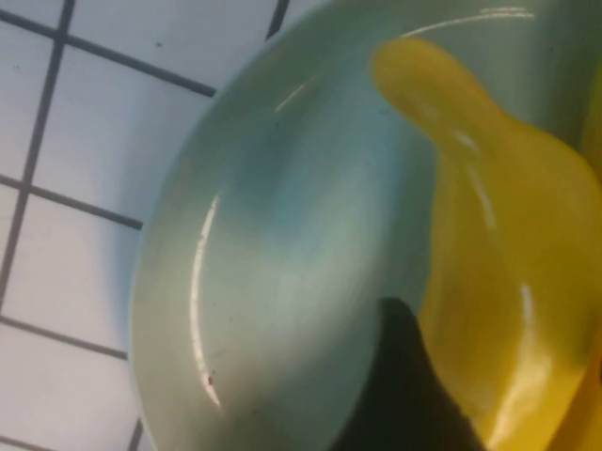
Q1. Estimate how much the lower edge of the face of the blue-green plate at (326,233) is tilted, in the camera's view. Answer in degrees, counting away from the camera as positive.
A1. 18

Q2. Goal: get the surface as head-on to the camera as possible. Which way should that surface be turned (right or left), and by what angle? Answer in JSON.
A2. {"turn": "left", "degrees": 5}

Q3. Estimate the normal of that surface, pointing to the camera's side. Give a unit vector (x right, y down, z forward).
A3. [0.05, 0.29, -0.96]

